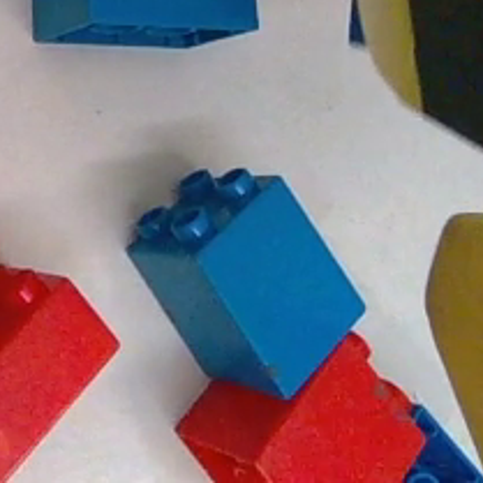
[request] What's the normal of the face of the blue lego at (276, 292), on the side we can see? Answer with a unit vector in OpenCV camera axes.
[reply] [0.58, 0.03, -0.81]
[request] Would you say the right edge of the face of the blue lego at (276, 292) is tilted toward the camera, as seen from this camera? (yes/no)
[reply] No.
